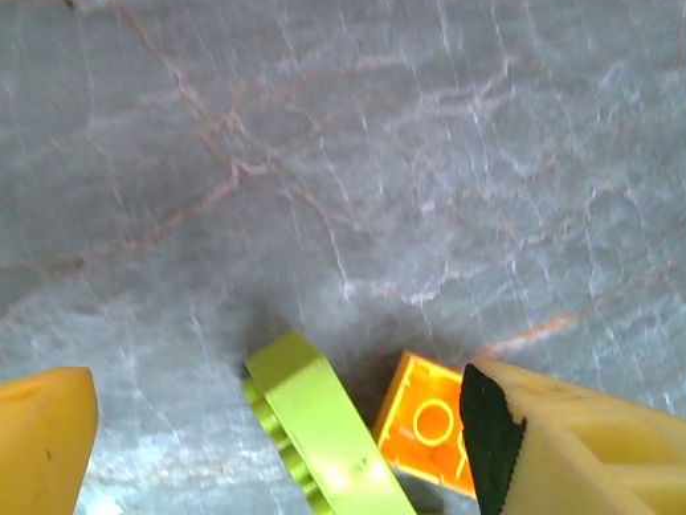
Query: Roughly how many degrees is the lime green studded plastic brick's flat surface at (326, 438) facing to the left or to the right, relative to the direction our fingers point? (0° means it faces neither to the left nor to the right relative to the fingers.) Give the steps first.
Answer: Normal (right, down, forward): x=0.33, y=0.10, z=-0.94
Fingers: x=-0.11, y=-0.53, z=0.84
Result: right by 14 degrees
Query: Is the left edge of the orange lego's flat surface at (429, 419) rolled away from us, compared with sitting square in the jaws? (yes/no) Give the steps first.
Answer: Normal (right, down, forward): x=0.34, y=0.10, z=-0.94
Line between the fingertips: x=0.99, y=-0.02, z=0.12
Result: no
